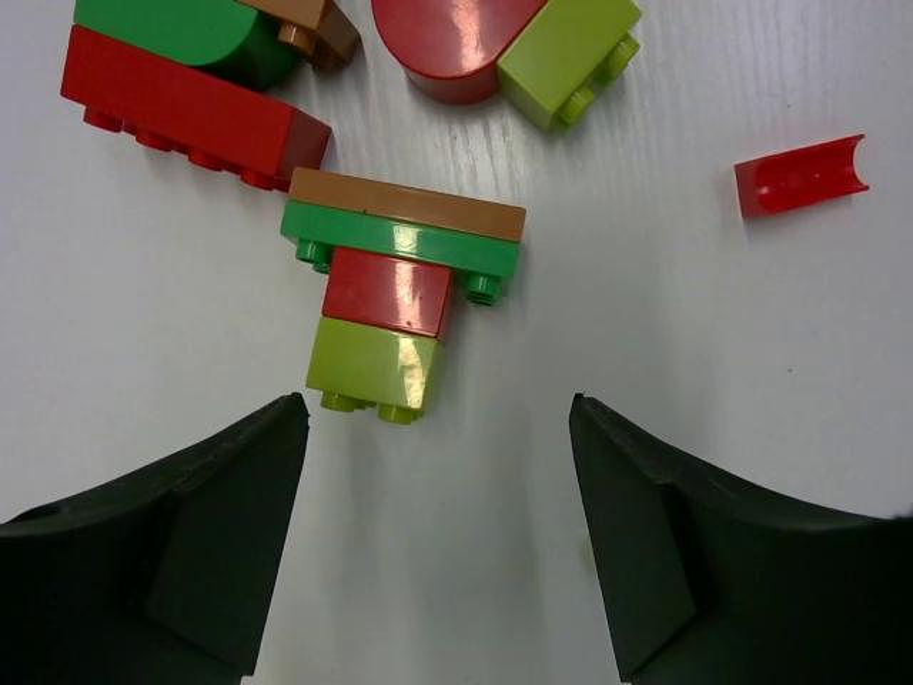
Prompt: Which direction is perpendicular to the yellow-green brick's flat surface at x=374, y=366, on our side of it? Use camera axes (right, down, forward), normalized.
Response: x=-0.07, y=0.01, z=-1.00

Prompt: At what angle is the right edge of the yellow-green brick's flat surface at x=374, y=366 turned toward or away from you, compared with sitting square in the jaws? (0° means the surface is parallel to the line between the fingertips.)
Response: Toward me by 4 deg.

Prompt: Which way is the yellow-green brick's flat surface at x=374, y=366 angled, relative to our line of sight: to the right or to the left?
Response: To the left.

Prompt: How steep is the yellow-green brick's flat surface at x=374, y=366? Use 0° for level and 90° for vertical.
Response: 11 deg.

